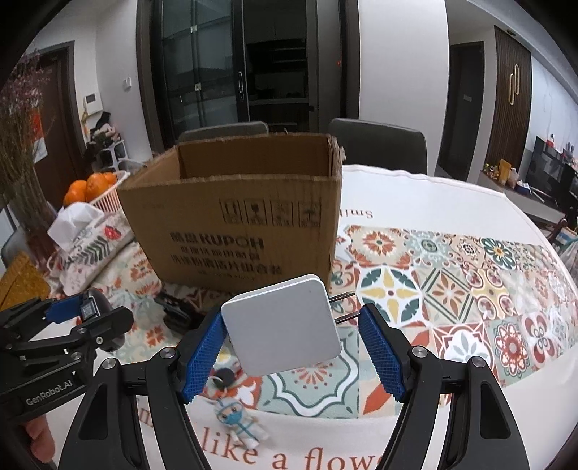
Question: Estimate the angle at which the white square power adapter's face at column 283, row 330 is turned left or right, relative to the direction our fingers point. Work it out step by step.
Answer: Normal (right, down, forward): x=-0.02, y=-0.05, z=-1.00
Fingers: x=0.01, y=-0.19, z=0.98
Result: Left by 1 deg

